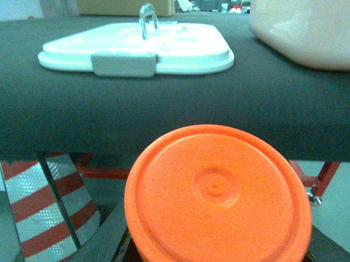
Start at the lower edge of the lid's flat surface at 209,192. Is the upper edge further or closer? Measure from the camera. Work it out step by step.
Normal (right, down, forward): [0.00, -0.44, -0.90]
Result: further

